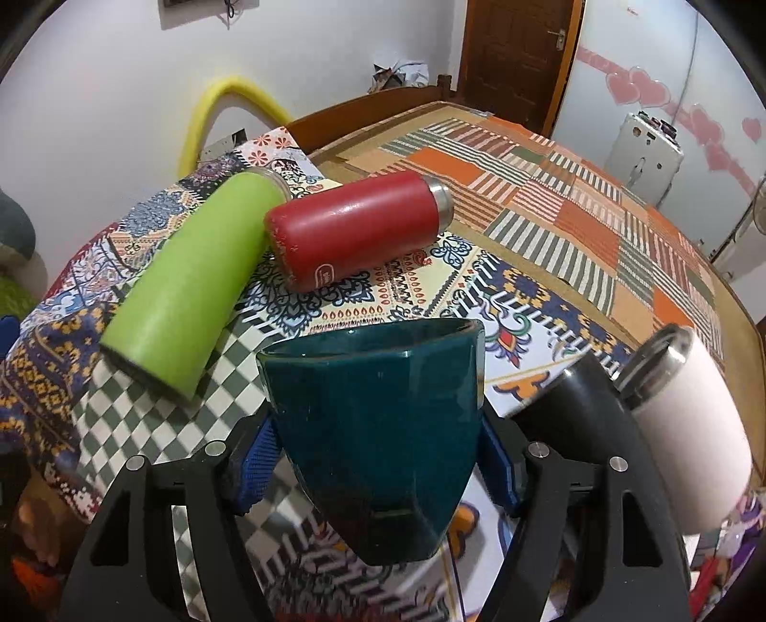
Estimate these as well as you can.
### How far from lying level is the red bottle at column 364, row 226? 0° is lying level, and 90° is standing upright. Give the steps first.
Ends: right column 453, row 198; left column 277, row 260
Axis, left to right (right, down, forward): x=0.87, y=-0.40, z=0.28
Up: x=0.04, y=-0.59, z=-0.81
Result: 3 deg

